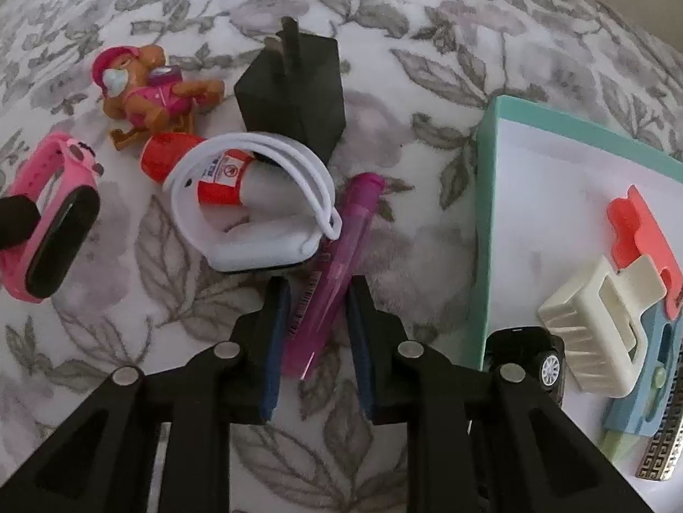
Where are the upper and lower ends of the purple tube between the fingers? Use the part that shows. <374, 173> and <288, 377>
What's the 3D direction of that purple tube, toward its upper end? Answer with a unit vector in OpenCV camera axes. x=0.37, y=-0.90, z=0.24
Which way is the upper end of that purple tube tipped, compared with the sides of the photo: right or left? right
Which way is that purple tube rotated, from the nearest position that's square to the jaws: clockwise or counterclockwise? clockwise
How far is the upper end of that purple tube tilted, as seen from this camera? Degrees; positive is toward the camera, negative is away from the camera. -12
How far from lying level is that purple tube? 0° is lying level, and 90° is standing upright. 0°
